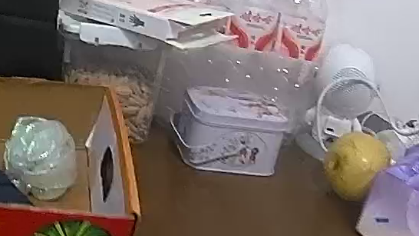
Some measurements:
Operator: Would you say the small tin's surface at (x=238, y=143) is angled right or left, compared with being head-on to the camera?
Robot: right
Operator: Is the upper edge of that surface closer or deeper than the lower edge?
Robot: closer
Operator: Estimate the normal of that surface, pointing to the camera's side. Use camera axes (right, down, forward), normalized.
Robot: (0.29, 0.35, -0.89)
